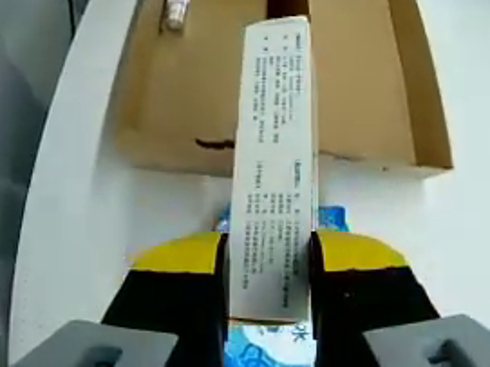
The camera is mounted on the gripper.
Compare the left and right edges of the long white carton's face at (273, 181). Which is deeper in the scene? Left
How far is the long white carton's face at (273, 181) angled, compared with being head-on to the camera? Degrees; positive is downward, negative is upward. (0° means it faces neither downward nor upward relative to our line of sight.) -13
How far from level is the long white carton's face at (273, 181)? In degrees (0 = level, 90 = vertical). 19 deg
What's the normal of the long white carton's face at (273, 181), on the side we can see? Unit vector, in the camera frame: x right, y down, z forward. (-0.23, -0.22, -0.95)
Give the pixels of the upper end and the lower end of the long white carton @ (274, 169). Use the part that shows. (281, 16) and (265, 321)
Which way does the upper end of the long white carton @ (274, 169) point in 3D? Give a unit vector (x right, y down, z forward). (0.07, -0.97, 0.21)
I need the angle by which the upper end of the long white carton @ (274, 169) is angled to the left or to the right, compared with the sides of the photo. Right by 3 deg
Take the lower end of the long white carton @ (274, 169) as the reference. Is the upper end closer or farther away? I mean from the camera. Farther away
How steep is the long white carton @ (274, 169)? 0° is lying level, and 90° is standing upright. 4 deg
